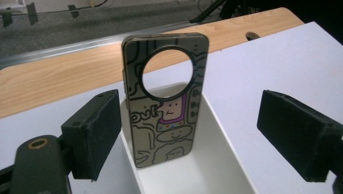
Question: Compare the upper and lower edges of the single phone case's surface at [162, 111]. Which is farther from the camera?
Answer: The lower edge

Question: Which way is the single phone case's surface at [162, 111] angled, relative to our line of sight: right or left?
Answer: Right

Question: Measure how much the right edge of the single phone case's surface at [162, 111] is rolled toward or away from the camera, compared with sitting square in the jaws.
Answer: 21 degrees away from the camera

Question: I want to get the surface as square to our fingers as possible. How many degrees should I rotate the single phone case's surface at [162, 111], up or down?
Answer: Turn it 17 degrees up

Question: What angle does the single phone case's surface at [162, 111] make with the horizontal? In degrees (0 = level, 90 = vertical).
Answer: 62 degrees

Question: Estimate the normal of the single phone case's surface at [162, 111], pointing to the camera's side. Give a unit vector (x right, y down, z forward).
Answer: [0.36, 0.53, -0.77]

